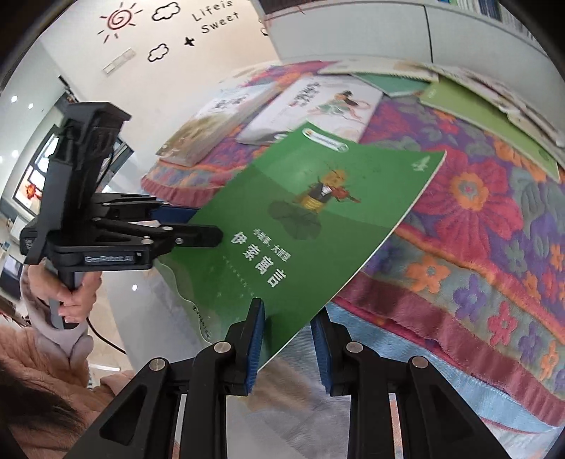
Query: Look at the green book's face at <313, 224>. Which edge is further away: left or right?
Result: the left edge
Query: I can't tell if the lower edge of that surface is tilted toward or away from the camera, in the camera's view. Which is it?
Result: toward the camera
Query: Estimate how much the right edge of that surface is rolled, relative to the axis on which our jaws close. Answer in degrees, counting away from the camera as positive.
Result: -20
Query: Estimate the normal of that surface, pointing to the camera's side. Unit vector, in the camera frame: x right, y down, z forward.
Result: x=-0.35, y=-0.53, z=-0.77
